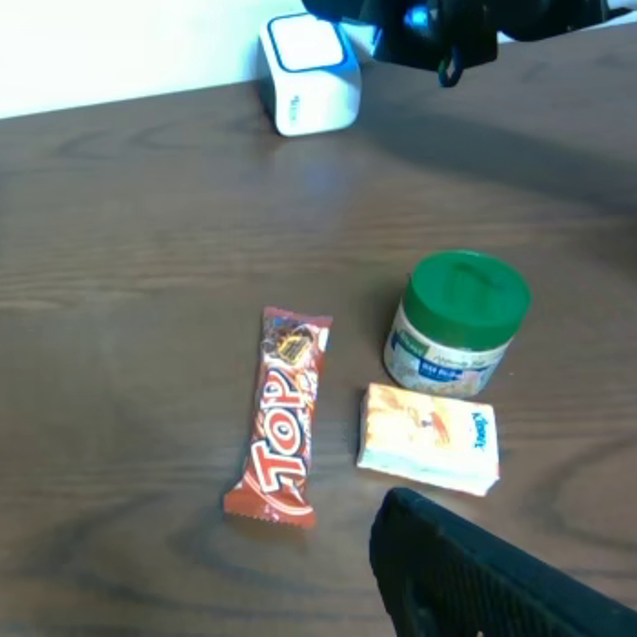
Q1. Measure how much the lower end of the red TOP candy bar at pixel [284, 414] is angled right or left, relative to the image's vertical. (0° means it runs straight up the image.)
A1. Left by 6 degrees

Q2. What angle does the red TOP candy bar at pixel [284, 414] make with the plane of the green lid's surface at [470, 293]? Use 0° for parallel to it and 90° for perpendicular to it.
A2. 1 degree

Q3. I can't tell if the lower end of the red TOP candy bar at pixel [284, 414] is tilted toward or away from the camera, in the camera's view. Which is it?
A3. Toward

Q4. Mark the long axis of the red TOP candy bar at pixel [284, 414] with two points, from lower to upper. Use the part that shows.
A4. [271, 522] and [295, 311]

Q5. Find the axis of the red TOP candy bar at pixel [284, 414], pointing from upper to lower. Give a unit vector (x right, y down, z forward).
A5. (-0.06, 0.77, -0.63)

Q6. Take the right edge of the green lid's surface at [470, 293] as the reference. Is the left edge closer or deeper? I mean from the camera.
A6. Closer

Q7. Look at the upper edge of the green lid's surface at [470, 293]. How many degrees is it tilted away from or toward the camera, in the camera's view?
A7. Away by 42 degrees

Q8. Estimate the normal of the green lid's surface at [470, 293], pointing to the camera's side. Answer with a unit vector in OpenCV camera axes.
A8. (0.10, -0.62, -0.78)

